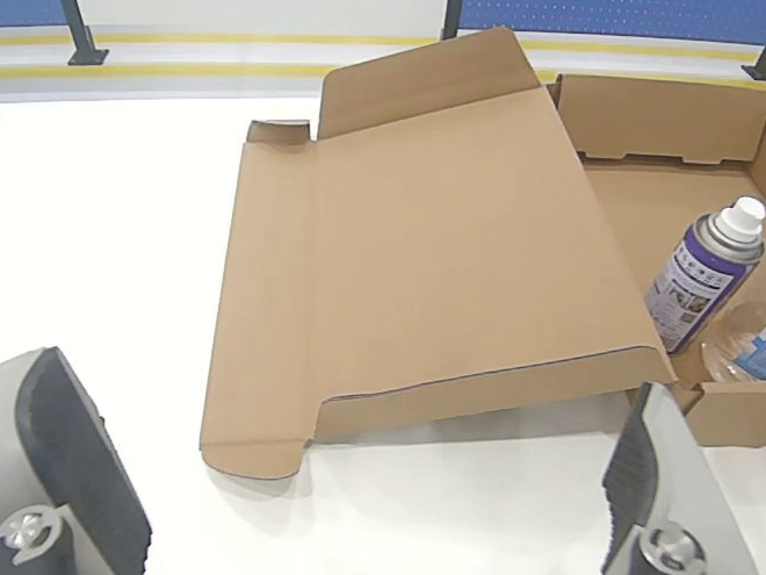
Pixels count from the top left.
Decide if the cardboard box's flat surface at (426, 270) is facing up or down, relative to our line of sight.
Up.
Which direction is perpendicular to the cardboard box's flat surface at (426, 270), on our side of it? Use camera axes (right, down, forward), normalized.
[-0.19, -0.66, -0.73]
